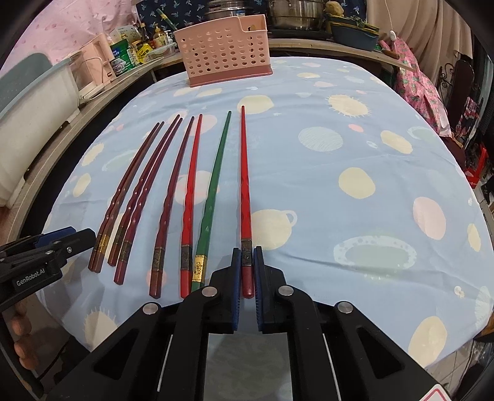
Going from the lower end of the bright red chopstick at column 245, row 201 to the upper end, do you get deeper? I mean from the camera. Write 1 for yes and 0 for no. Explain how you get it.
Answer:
Ends: upper column 242, row 105; lower column 248, row 298
Axis, lower to upper (right, down, forward): [-0.03, -0.80, 0.60]
Result: 1
